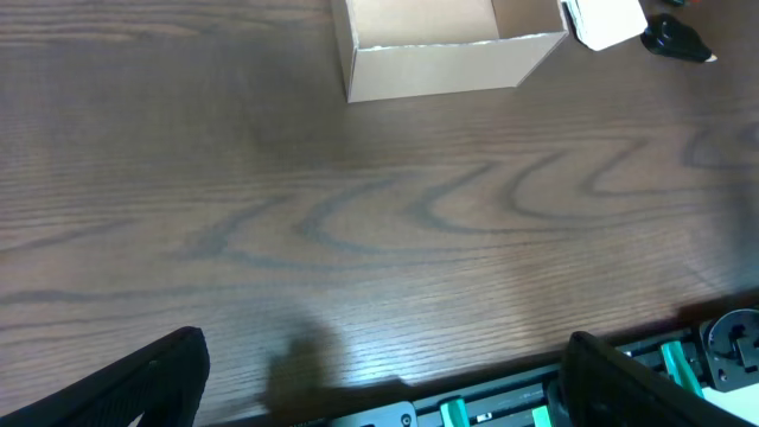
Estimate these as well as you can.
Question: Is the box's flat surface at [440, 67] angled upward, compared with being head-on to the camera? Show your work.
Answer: Normal (right, down, forward): (0.16, 0.98, -0.11)
Result: no

